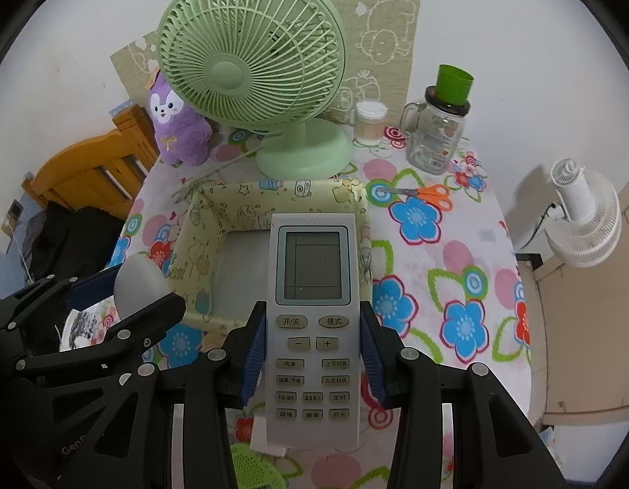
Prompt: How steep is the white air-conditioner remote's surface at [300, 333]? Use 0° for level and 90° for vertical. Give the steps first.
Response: Normal (right, down, forward): x=-0.01, y=-0.35, z=-0.94
Up: x=-0.07, y=-0.47, z=-0.88
Result: 8 degrees

